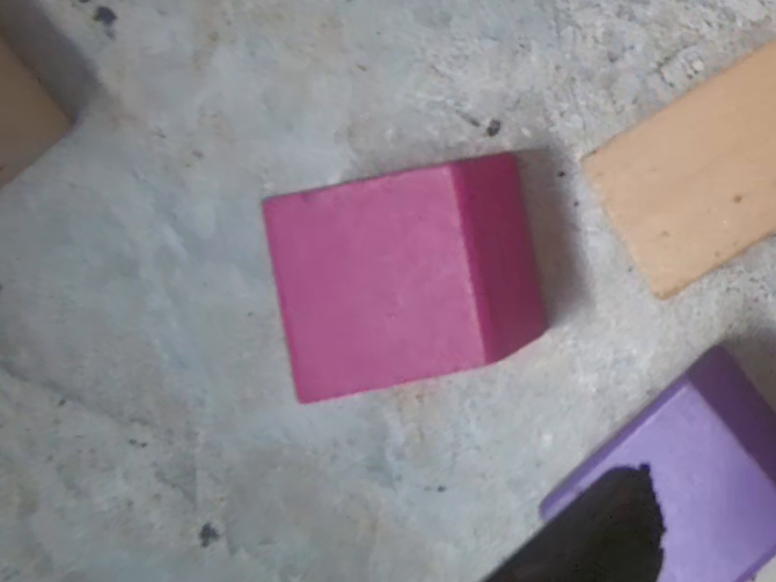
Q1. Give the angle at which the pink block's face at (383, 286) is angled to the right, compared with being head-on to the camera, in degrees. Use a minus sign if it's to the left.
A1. -35

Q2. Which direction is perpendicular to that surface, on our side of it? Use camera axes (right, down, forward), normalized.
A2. [-0.57, 0.18, -0.80]

